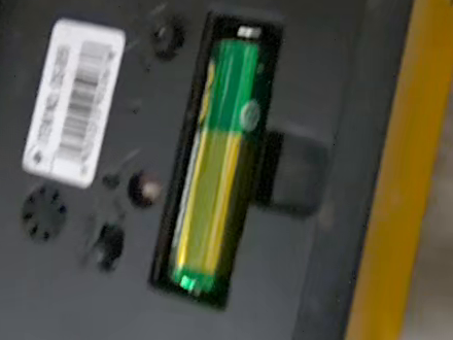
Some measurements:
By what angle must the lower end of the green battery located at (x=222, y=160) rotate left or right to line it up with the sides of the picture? turn it right by 11°
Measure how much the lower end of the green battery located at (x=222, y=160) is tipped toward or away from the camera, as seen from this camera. toward by 2°
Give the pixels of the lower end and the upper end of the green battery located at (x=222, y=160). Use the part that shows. (x=195, y=298) and (x=247, y=24)
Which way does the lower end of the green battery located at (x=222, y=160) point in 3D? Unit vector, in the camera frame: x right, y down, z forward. x=-0.20, y=0.98, z=-0.03
